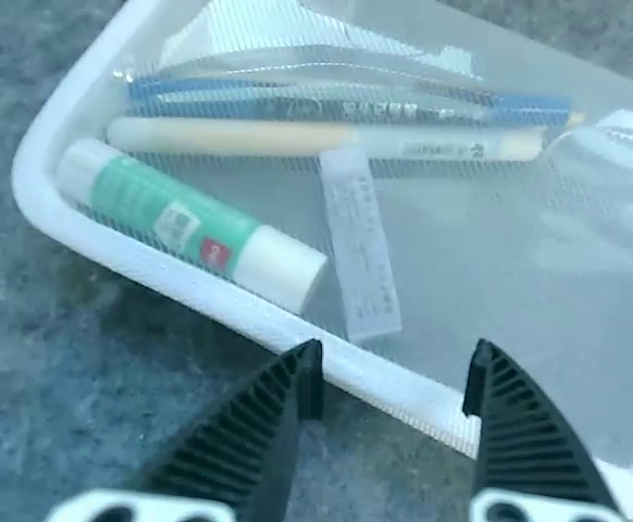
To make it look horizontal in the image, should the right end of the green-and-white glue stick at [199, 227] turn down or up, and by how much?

Turn it 27° up

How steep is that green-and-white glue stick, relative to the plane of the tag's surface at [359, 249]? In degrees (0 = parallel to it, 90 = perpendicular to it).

8°

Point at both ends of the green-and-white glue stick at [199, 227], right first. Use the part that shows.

[314, 286] and [63, 157]

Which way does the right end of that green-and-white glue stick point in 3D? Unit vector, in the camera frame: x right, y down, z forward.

x=0.89, y=0.46, z=-0.01

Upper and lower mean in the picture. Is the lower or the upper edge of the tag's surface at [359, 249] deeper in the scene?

The upper edge

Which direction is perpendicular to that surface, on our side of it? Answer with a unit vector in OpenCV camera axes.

x=-0.02, y=-0.28, z=-0.96

